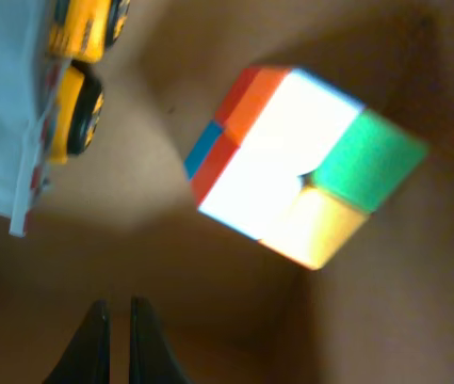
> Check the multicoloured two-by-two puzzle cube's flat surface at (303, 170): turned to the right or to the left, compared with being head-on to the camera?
To the right
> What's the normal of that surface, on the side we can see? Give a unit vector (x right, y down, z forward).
(0.18, 0.35, -0.92)
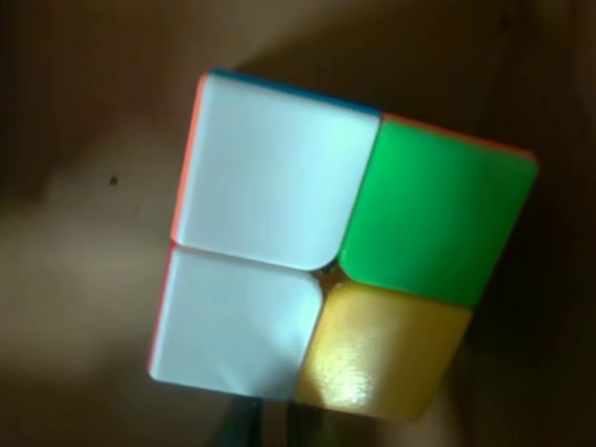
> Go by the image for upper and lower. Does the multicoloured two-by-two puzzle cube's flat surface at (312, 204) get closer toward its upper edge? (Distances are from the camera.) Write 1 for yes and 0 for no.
1
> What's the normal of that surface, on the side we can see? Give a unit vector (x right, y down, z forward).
(0.08, 0.30, -0.95)
